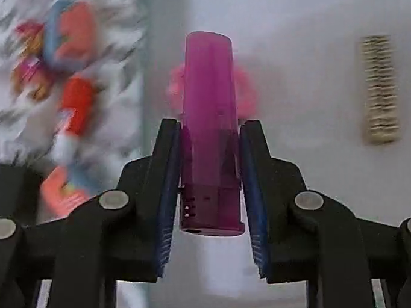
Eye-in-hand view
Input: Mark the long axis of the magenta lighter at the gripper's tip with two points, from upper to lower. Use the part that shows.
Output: (213, 31) and (208, 236)
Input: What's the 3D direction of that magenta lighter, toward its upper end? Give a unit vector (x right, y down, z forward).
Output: (0.03, -0.99, 0.14)
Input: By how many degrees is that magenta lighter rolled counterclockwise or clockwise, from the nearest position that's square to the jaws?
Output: 2° clockwise
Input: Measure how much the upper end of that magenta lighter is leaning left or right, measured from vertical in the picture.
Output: 1° right
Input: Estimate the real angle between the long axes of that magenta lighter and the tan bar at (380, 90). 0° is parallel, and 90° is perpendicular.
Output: 8°
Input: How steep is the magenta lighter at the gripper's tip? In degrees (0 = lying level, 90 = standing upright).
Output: 6°
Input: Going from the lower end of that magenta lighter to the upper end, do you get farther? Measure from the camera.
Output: yes
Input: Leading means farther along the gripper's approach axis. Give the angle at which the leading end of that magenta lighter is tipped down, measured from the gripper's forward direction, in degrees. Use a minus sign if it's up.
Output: -48
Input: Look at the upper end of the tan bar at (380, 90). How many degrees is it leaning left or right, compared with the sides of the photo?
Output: 3° left
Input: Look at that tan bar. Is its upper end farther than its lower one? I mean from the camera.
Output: yes
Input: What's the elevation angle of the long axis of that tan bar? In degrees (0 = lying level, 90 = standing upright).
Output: 1°
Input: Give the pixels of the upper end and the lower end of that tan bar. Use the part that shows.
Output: (375, 35) and (382, 145)
